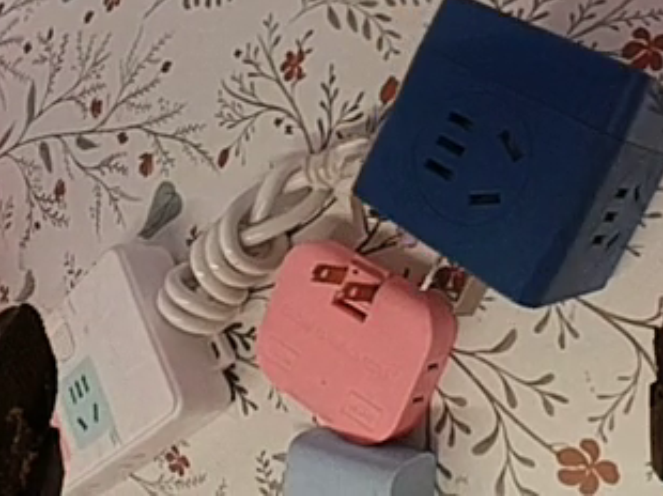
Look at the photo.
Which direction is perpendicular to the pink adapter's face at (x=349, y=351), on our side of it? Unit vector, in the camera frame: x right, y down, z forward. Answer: x=-0.61, y=-0.01, z=-0.79
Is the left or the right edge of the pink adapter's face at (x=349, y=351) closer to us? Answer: right
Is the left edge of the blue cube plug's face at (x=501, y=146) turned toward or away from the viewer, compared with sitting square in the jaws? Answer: away
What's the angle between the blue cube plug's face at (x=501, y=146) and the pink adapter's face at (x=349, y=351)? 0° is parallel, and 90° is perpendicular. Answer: 1°
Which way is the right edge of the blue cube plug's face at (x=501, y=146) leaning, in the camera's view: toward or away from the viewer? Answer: toward
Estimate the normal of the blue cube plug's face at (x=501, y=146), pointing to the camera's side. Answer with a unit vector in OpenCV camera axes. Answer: x=-0.62, y=0.00, z=-0.79
